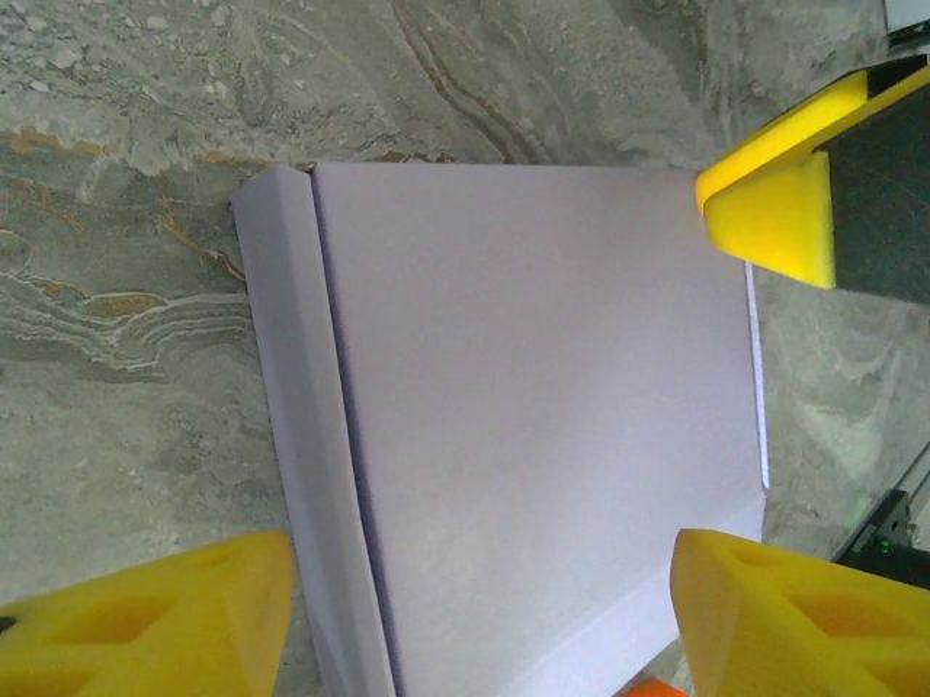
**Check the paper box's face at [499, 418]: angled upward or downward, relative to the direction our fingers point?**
Upward

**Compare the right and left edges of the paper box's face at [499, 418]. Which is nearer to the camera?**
The left edge

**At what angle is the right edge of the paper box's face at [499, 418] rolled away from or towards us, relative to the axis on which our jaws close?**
38 deg away from us

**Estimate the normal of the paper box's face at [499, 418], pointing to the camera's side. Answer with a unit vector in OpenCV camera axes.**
(0.59, -0.01, -0.81)

